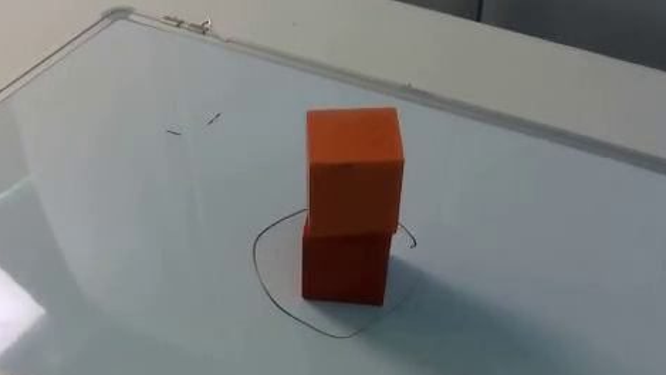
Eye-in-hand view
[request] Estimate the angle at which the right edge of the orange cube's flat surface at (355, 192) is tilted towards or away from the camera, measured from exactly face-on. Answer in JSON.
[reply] {"direction": "none", "degrees": 0}
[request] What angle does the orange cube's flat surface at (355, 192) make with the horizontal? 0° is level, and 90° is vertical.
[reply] 88 deg.
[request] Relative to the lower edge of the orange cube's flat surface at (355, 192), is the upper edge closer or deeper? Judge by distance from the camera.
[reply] Closer.
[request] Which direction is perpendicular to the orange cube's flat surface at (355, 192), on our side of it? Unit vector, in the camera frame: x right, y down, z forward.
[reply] x=-0.02, y=0.58, z=-0.82
